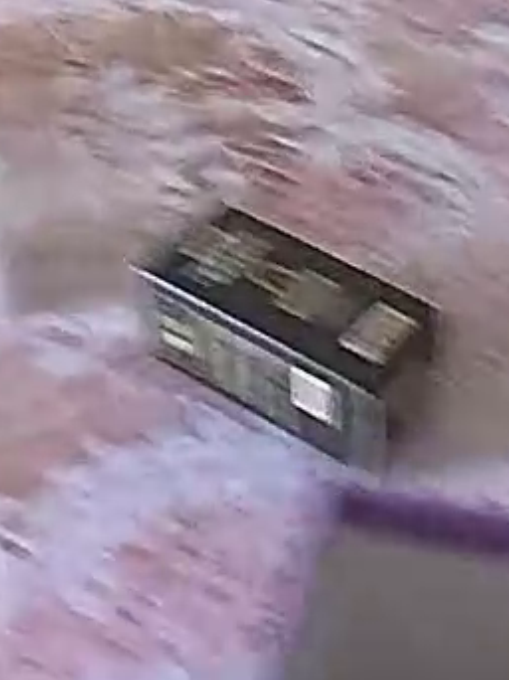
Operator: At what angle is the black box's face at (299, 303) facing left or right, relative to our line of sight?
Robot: Left by 2 degrees.
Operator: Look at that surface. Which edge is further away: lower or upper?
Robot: Upper.
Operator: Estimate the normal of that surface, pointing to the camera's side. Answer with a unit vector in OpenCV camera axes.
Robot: (-0.06, -0.64, -0.76)
